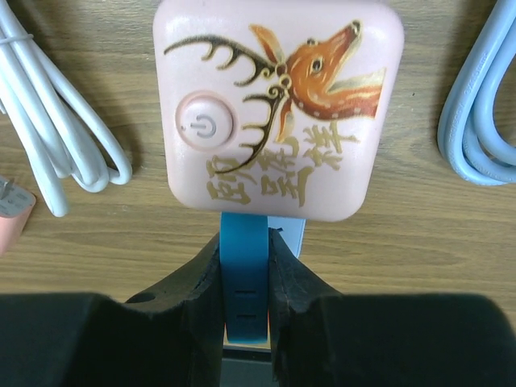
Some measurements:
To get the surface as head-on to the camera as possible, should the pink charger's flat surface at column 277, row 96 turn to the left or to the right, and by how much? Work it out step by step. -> Normal (right, down, forward): x=-0.09, y=0.46, z=-0.88
Result: Turn it right by 2 degrees
